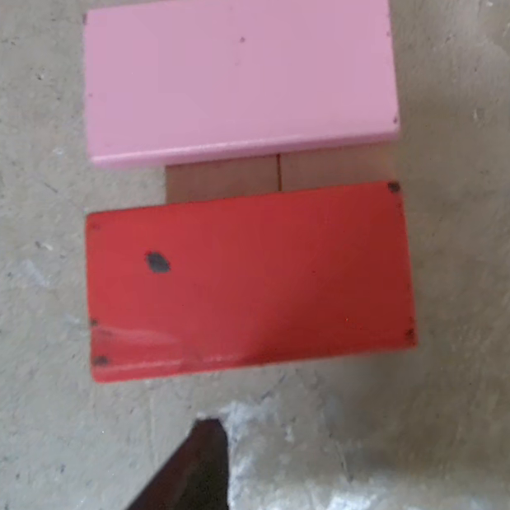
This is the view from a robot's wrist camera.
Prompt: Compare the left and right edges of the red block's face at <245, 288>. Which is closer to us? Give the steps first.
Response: Normal (right, down, forward): [-0.26, 0.09, -0.96]
Result: Right

